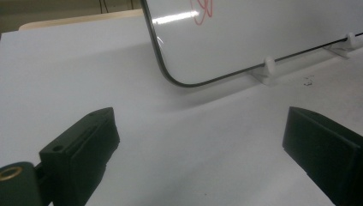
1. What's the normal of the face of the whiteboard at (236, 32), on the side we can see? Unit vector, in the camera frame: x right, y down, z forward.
[0.36, 0.04, -0.93]
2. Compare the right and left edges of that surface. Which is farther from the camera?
the right edge
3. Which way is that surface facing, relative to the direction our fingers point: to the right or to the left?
to the right
